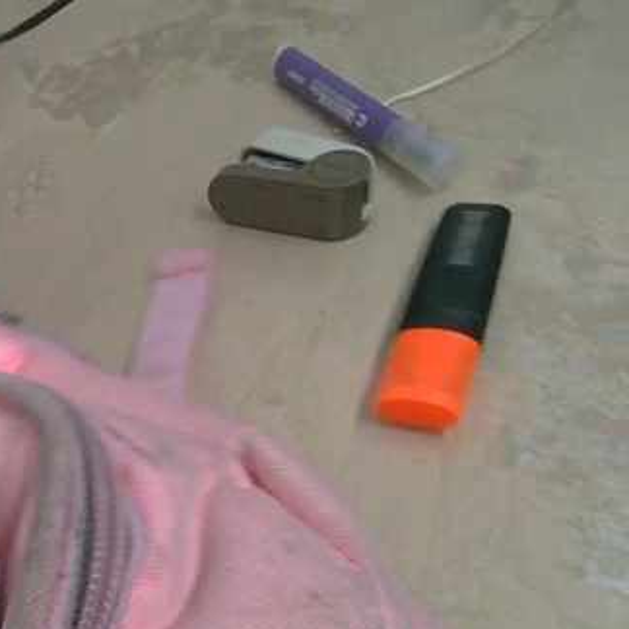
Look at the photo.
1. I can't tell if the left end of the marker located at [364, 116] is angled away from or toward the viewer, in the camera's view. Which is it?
Away
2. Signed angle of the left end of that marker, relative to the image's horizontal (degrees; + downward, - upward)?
-33
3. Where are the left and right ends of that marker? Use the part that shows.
[274, 58] and [456, 176]
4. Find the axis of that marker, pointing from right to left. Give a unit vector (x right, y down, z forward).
(-0.55, -0.58, 0.60)
